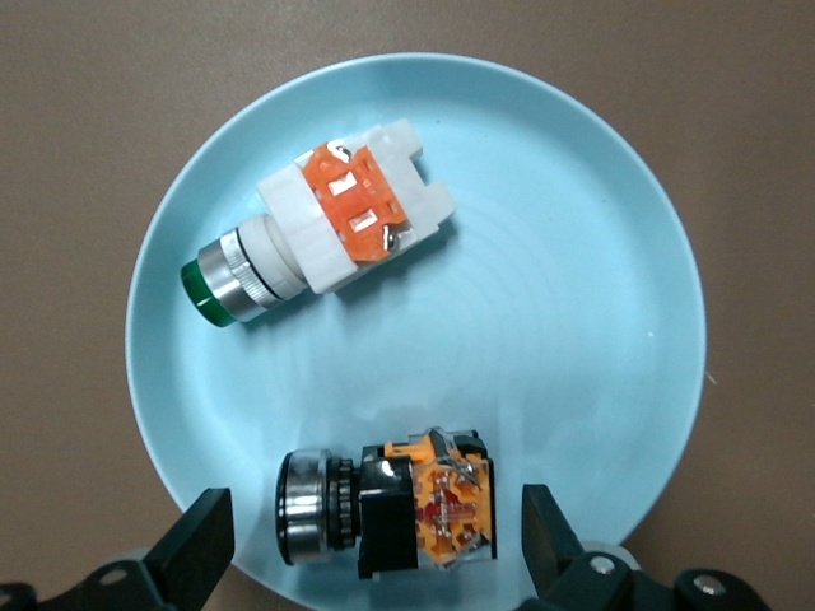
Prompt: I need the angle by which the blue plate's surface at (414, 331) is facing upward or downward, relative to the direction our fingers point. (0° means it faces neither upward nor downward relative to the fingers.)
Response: 0°.

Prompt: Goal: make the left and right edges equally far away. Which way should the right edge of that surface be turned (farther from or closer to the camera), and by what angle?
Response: Turn it closer to the camera by 1°.

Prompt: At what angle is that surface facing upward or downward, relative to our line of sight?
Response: Downward by 8°.

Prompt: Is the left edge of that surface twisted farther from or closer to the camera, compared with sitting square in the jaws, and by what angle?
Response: 0°.

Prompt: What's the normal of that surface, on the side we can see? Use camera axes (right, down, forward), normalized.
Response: x=0.00, y=0.08, z=-1.00

